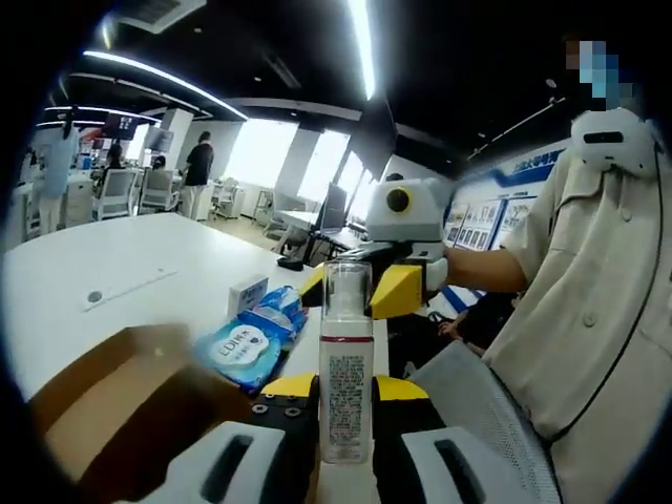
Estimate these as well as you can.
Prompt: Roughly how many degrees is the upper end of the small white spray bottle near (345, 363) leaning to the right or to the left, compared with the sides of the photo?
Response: 0 degrees.

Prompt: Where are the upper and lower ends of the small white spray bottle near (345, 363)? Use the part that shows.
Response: (346, 261) and (345, 463)

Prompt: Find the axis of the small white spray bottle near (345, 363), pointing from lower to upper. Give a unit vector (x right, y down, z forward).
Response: [0.02, -0.91, 0.42]

